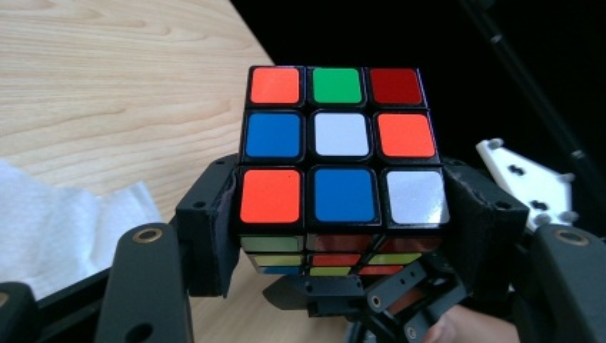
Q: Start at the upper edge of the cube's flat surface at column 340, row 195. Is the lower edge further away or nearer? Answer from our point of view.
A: nearer
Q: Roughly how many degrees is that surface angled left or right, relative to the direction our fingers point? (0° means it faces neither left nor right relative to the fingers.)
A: right by 1 degree
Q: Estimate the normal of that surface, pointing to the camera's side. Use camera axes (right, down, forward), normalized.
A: [0.01, -0.46, -0.89]
